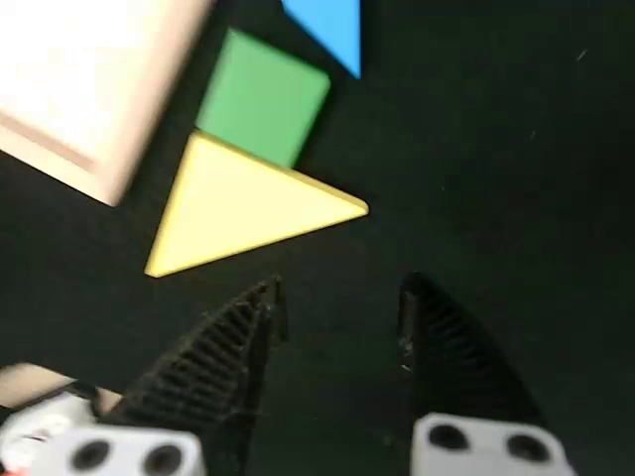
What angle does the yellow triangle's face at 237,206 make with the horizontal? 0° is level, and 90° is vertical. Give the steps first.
Normal (right, down, forward): x=-0.05, y=0.52, z=-0.85
Up: x=-0.04, y=0.49, z=-0.87
Result: 2°.
